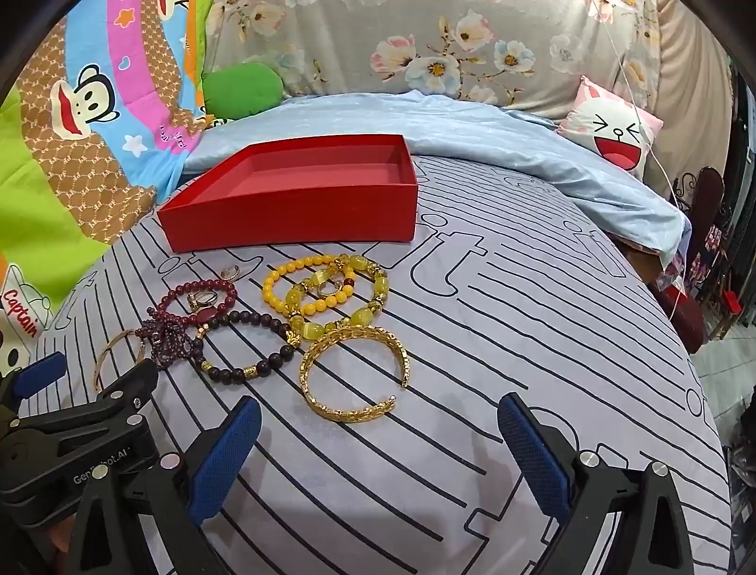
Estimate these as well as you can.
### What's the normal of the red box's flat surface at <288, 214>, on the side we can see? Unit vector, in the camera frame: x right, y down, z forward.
[0.00, 0.67, -0.74]

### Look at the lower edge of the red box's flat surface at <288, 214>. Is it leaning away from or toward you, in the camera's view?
away

